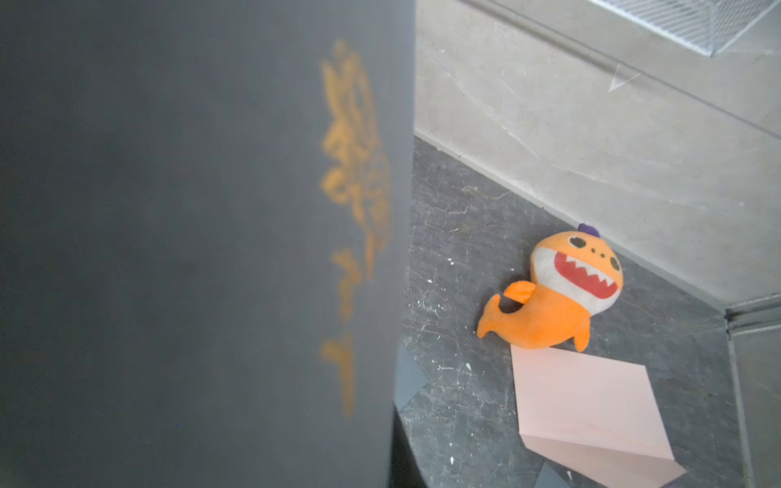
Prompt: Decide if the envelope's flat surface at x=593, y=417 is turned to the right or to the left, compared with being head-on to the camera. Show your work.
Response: Normal (right, down, forward): [0.21, -0.48, -0.85]
Result: Right

